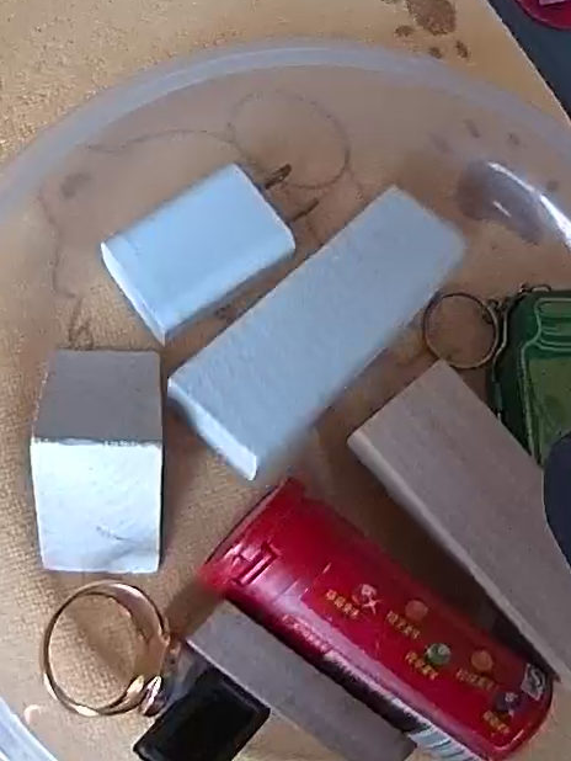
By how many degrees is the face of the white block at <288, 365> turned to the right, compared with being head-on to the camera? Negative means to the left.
16
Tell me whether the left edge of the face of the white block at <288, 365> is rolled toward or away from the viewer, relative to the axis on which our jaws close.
Toward.
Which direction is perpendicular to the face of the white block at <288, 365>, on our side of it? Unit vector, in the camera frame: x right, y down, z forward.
(0.25, -0.31, -0.92)
